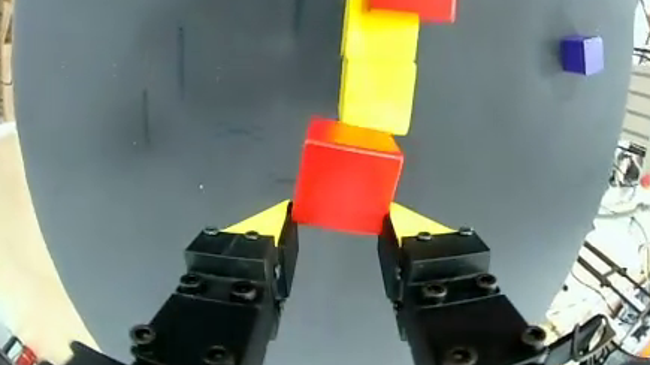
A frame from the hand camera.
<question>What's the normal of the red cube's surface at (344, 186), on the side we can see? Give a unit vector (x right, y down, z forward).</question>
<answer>x=-0.05, y=0.43, z=-0.90</answer>
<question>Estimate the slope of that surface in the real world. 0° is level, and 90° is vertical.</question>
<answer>6°</answer>
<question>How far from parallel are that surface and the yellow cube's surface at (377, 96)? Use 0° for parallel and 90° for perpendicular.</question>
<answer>4°</answer>
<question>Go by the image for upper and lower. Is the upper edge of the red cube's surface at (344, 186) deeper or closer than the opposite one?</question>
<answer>Closer</answer>
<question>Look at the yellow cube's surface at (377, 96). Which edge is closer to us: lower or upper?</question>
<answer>Upper</answer>
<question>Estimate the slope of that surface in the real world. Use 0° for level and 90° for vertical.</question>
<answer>2°</answer>
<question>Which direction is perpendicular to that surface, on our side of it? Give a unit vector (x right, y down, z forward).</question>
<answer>x=0.02, y=0.45, z=-0.89</answer>
